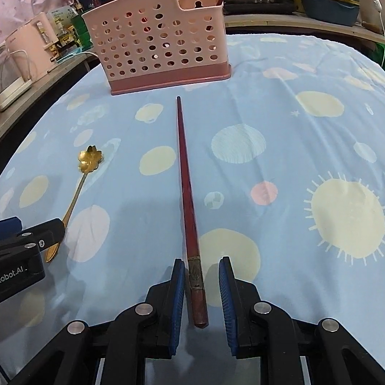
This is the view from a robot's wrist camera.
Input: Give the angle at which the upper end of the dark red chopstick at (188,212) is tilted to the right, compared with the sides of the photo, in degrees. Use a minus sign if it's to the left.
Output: -6
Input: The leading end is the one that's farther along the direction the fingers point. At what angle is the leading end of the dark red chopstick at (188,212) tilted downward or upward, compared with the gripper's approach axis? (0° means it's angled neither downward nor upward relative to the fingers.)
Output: 40 degrees upward
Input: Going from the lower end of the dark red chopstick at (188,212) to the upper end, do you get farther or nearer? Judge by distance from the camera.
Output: farther
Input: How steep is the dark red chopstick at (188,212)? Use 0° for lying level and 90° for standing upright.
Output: 1 degree
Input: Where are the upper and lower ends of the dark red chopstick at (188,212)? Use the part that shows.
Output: (178,96) and (201,328)
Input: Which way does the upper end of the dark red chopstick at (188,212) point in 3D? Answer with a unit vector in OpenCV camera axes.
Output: [-0.09, -0.77, 0.64]
